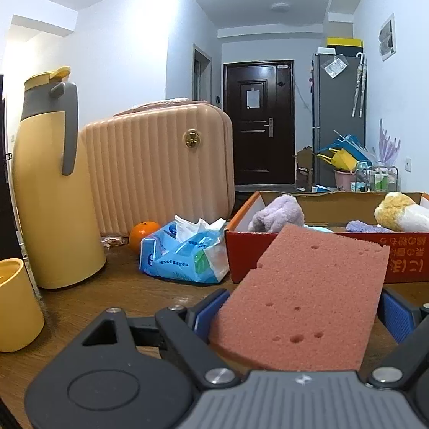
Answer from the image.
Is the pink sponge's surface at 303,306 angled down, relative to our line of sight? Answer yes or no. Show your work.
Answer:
Normal (right, down, forward): (-0.16, -0.84, -0.51)
Result: no
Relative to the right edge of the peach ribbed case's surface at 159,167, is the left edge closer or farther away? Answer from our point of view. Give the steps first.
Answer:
Normal (right, down, forward): (-0.20, 0.28, -0.94)
Result: farther away
